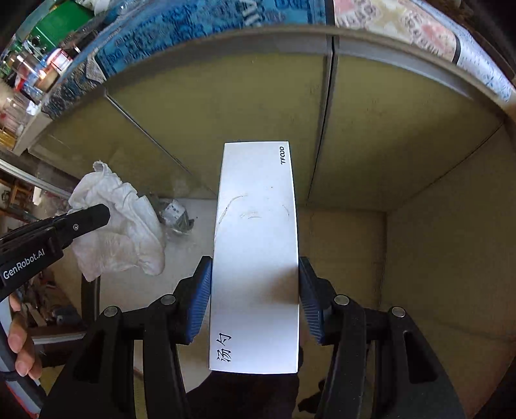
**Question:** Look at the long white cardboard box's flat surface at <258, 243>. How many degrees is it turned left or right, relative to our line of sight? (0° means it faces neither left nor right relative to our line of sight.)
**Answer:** 1° right

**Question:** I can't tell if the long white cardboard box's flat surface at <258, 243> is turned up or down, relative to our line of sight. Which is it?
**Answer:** up

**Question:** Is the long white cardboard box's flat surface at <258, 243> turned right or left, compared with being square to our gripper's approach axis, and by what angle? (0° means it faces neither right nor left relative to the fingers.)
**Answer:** 1° left

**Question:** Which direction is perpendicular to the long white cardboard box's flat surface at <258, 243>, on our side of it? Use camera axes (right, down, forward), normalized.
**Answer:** [0.02, -0.40, -0.92]

